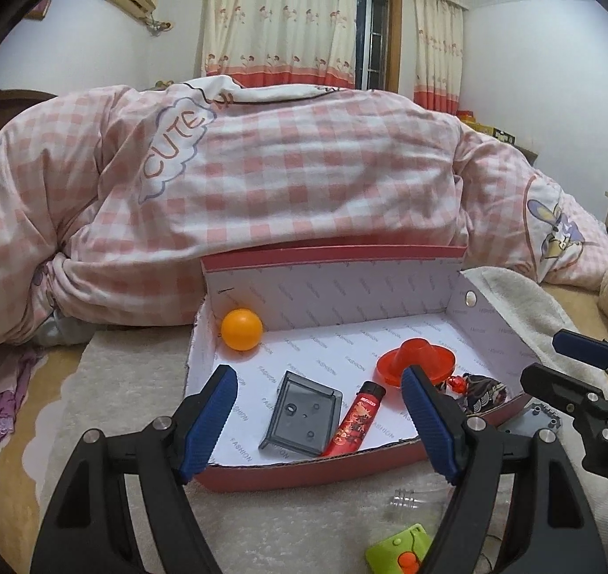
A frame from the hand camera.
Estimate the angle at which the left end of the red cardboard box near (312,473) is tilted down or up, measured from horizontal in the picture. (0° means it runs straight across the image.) 9 deg down
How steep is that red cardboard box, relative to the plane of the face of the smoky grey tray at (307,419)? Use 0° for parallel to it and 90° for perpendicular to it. 24 deg
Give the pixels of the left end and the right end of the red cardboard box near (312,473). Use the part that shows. (197,480) and (424,446)
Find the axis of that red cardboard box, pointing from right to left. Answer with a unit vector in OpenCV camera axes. x=-0.99, y=0.12, z=-0.08
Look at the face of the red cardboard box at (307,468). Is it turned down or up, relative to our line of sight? Down
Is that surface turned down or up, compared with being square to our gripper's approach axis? Down
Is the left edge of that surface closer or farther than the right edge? Closer
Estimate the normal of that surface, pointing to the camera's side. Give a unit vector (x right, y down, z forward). x=0.13, y=0.53, z=-0.84
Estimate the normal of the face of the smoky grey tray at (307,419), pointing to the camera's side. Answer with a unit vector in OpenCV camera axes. x=0.37, y=-0.71, z=-0.60
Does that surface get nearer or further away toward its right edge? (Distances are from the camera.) Further away
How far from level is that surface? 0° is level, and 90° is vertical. 22 deg
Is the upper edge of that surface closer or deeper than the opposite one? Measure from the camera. Deeper
